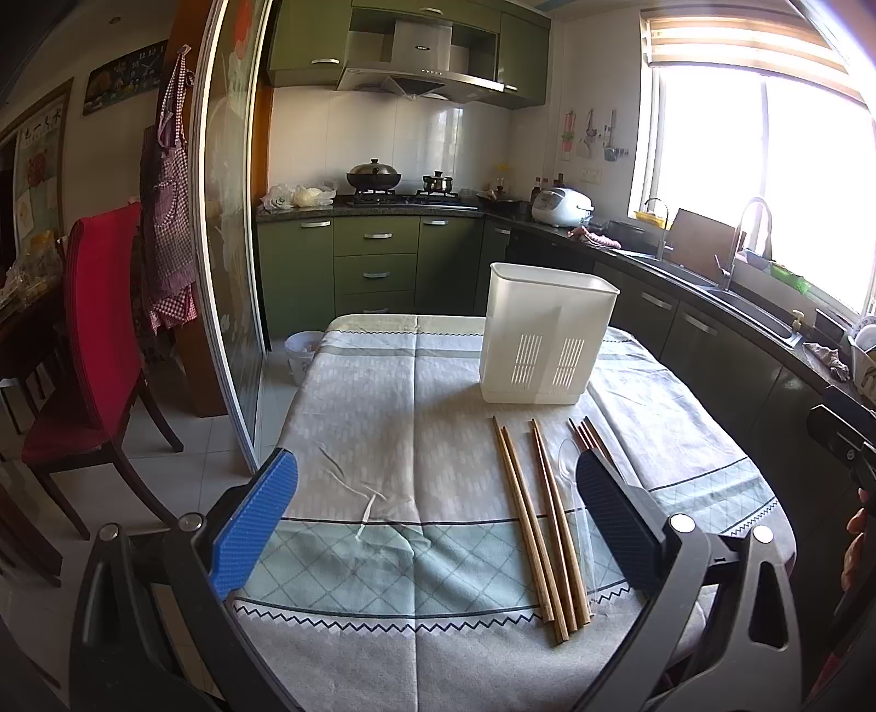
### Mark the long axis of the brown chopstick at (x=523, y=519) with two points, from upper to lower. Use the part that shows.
(x=493, y=416) and (x=550, y=621)

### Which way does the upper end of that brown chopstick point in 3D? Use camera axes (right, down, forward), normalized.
x=-0.07, y=-0.50, z=0.86

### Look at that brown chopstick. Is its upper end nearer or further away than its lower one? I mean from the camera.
Further away.

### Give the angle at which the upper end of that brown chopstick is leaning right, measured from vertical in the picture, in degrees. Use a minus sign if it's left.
-15

